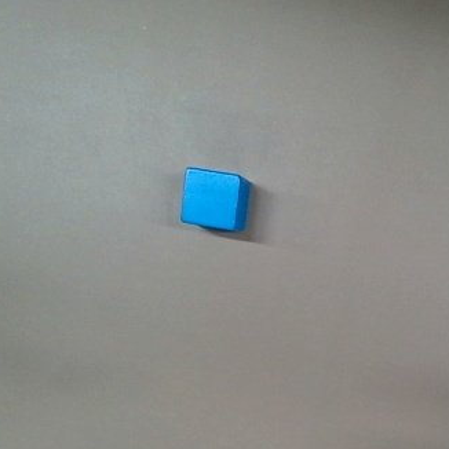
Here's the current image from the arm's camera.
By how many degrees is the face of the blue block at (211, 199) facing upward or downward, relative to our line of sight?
Upward by 4 degrees.
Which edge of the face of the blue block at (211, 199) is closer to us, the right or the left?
The right edge.
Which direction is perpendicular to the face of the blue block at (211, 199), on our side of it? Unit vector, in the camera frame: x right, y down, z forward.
x=-0.17, y=-0.02, z=-0.99
